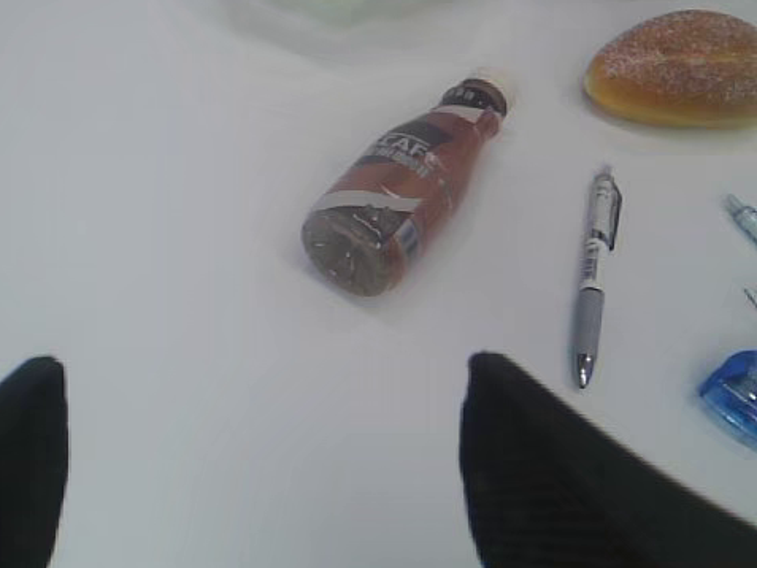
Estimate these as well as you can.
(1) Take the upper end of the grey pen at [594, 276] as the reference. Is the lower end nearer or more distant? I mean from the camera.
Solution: nearer
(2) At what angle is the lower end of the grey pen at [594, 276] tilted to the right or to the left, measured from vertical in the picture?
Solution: left by 8 degrees
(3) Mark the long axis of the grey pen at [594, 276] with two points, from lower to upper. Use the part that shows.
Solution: [577, 386] and [610, 167]
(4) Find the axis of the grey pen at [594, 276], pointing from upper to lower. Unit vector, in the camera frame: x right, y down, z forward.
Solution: (-0.28, 0.78, -0.56)
